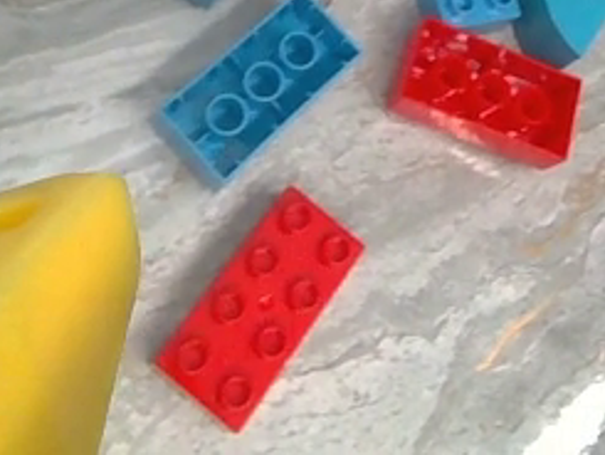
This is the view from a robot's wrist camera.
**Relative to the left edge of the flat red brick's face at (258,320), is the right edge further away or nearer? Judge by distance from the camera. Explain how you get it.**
Normal (right, down, forward): (0.24, -0.12, -0.96)
Result: Further away.

